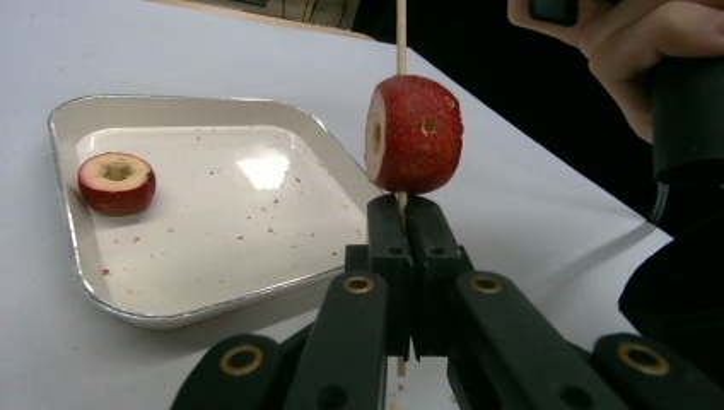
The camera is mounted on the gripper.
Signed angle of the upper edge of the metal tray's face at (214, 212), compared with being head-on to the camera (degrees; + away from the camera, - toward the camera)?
47
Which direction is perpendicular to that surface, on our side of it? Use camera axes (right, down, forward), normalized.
x=0.33, y=-0.74, z=-0.59
